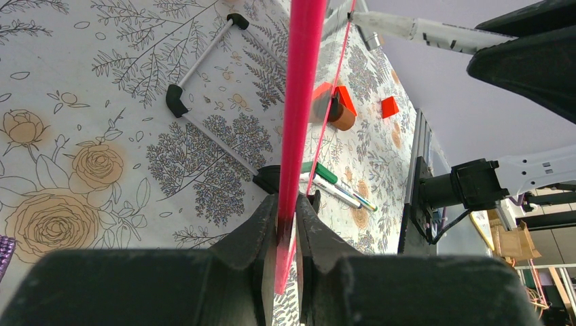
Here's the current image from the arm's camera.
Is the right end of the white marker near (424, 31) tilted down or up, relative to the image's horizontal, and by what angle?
12 degrees down.
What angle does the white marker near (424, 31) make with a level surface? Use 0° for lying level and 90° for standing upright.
43 degrees.
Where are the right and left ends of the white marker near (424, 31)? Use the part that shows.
(510, 49) and (349, 15)
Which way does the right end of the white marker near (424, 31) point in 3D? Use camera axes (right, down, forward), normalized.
[0.96, 0.25, -0.10]
